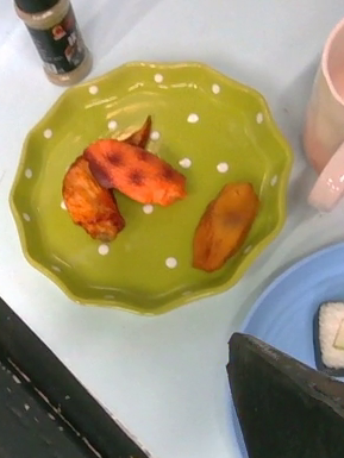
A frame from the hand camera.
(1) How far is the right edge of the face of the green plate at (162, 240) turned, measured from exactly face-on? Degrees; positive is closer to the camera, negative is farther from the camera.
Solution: 6
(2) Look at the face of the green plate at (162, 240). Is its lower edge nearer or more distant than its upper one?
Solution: nearer
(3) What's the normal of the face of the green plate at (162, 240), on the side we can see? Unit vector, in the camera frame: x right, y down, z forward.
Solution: x=-0.08, y=-0.38, z=-0.92
